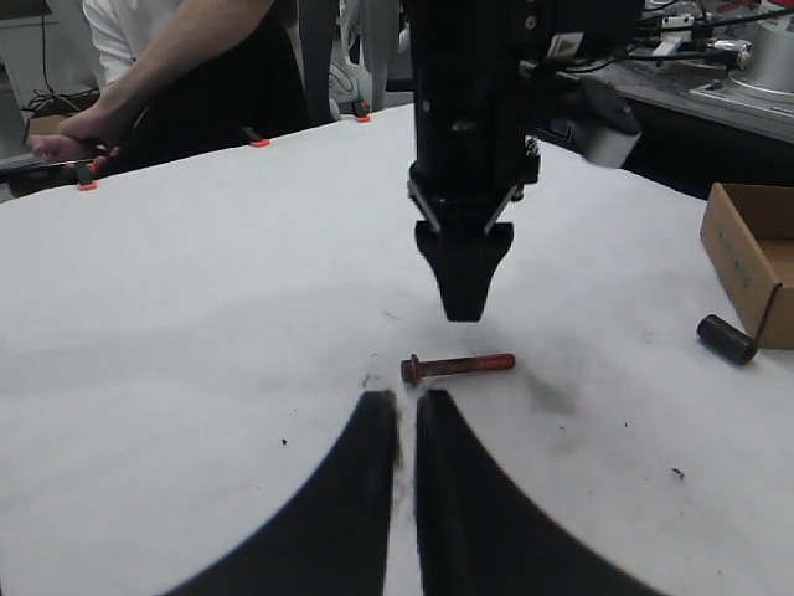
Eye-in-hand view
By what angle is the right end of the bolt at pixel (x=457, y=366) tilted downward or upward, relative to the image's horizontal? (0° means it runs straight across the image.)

Up by 5 degrees.

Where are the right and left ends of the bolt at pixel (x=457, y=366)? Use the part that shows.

(x=514, y=361) and (x=400, y=371)

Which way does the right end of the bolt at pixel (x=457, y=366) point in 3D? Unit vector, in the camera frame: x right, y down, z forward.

[1.00, -0.07, 0.06]

